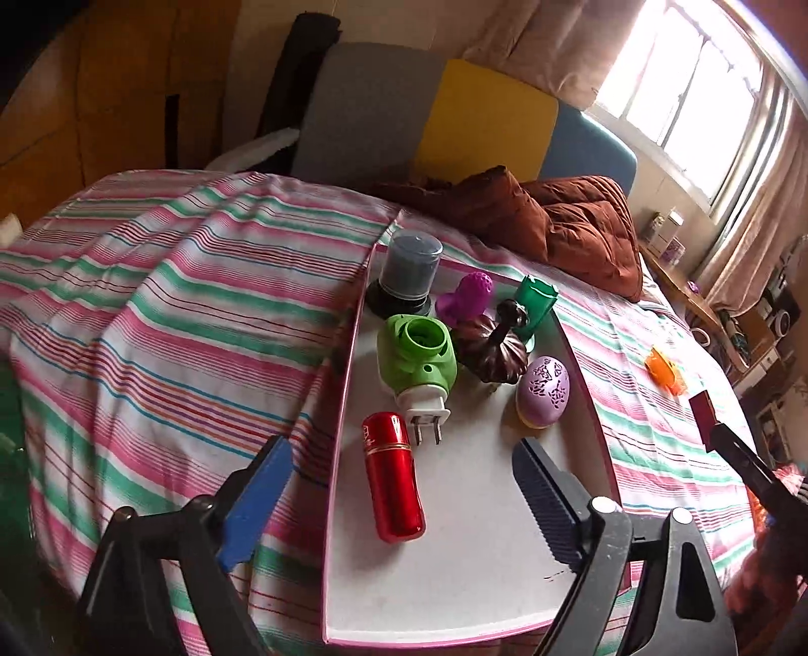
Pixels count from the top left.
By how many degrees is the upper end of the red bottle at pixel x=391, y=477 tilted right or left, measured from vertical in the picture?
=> 10 degrees left
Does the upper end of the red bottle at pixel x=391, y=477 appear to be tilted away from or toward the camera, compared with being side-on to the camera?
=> away from the camera
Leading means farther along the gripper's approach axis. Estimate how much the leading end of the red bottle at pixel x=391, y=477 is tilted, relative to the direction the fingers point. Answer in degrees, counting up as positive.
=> 39
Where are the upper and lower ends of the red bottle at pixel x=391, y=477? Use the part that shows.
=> x=380, y=412 and x=403, y=542
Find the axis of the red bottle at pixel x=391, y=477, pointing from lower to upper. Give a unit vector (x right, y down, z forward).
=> [-0.18, -0.75, 0.63]
